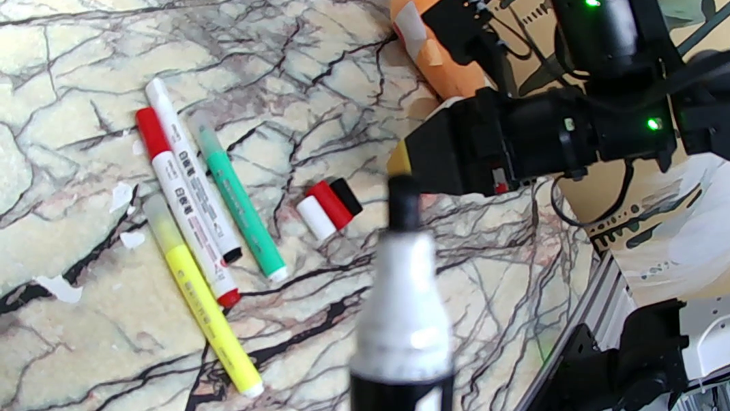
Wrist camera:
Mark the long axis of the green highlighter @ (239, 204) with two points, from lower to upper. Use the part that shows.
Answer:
(281, 281) and (200, 125)
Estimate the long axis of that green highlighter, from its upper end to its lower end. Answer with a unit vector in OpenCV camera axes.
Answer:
(0.51, 0.85, -0.14)
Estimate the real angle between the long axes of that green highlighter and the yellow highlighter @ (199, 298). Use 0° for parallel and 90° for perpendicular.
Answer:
1 deg
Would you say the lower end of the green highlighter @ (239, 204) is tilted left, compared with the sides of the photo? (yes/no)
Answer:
no
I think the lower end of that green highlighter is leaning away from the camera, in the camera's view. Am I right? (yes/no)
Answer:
no
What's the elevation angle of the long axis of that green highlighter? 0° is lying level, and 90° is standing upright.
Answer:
0 deg
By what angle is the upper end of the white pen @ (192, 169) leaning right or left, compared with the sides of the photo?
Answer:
left by 25 deg
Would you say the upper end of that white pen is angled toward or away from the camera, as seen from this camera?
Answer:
away
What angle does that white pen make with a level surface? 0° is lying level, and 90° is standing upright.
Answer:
0 deg
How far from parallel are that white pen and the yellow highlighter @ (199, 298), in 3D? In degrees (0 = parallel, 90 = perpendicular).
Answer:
1 deg
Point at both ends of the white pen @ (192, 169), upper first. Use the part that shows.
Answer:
(152, 79) and (237, 259)
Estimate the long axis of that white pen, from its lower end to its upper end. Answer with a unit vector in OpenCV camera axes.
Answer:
(-0.52, -0.84, 0.14)
